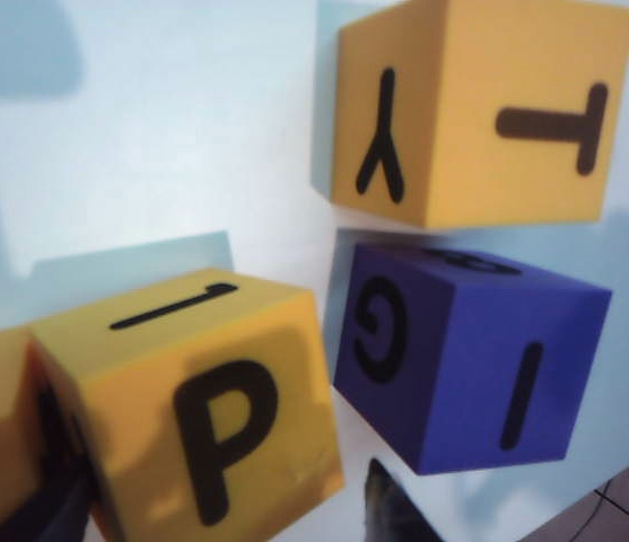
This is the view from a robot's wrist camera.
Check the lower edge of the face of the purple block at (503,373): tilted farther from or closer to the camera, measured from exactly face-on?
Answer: Farther
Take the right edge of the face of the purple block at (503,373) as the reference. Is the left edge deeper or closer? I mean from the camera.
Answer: Closer
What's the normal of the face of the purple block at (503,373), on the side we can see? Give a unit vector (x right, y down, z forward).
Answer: x=0.39, y=0.25, z=-0.89
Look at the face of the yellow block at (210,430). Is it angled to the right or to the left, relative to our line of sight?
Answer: Right
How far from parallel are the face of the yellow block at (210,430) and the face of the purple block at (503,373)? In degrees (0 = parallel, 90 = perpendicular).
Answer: 17°
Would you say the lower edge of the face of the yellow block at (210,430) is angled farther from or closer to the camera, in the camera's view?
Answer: Farther
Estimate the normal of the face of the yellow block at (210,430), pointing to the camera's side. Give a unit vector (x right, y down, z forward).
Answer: x=0.61, y=0.09, z=-0.79
